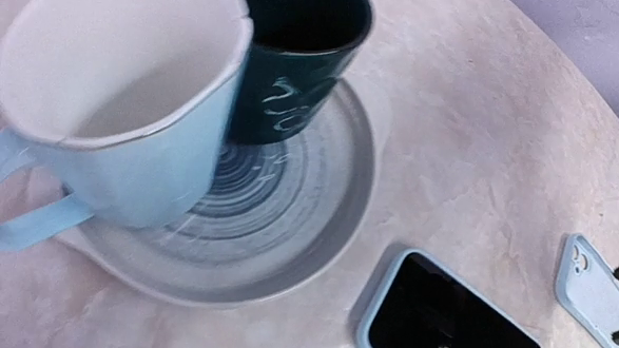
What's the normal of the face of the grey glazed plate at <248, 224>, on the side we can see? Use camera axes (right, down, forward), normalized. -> (0.28, -0.41, -0.87)
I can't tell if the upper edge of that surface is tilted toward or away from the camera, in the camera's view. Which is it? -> away from the camera
